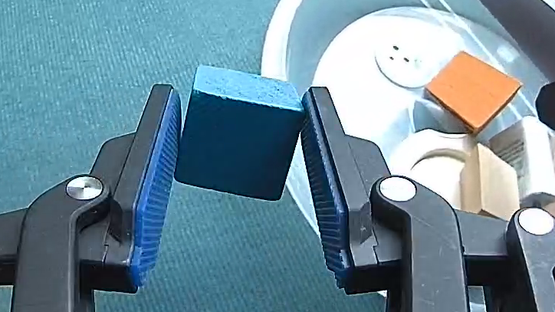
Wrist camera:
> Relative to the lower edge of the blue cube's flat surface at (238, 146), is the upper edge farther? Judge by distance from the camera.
no
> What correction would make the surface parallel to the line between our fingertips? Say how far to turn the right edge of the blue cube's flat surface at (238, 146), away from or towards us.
turn it 5 degrees away from us
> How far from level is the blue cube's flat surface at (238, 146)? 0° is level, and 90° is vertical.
59 degrees
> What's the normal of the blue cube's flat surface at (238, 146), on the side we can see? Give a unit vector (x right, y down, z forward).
x=0.01, y=0.56, z=-0.83
